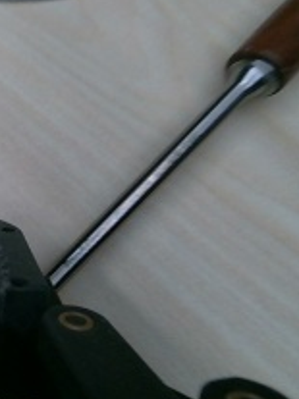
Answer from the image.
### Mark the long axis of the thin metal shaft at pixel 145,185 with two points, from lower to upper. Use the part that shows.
49,282 and 266,62

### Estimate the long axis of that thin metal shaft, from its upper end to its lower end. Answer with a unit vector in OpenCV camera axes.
x=-0.61, y=0.69, z=-0.38

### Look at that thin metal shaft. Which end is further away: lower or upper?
Upper.

